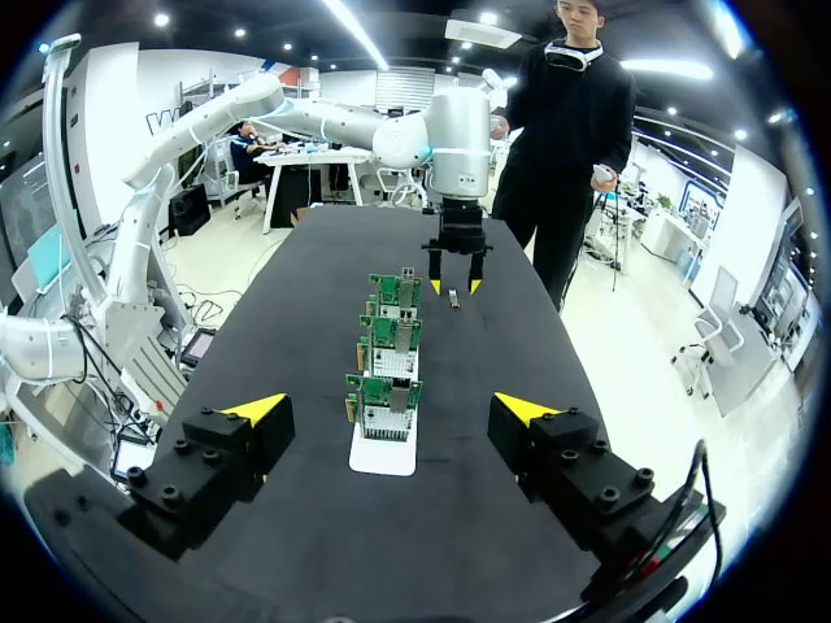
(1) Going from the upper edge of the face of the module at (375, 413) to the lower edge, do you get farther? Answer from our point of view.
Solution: yes
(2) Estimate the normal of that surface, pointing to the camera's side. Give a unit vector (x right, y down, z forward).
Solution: x=0.02, y=0.61, z=-0.80
